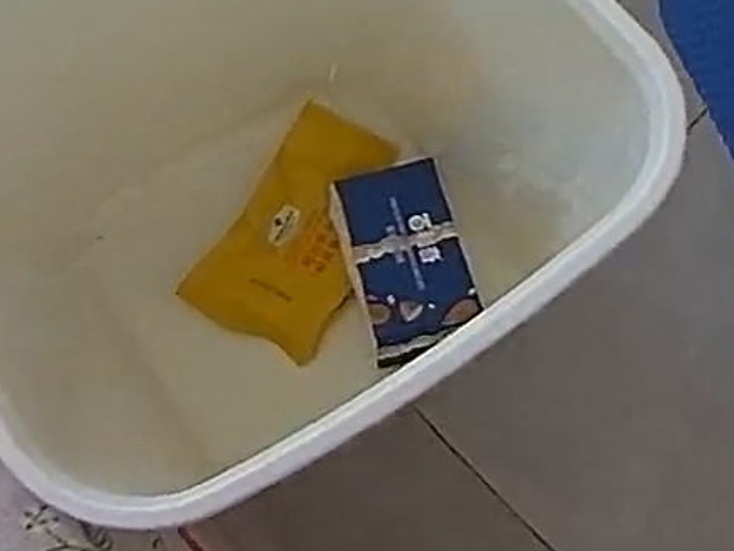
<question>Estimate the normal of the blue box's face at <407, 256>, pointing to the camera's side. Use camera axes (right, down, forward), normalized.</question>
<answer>x=0.05, y=-0.25, z=-0.97</answer>
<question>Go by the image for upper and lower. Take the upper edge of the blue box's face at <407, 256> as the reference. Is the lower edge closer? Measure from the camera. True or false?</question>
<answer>true</answer>
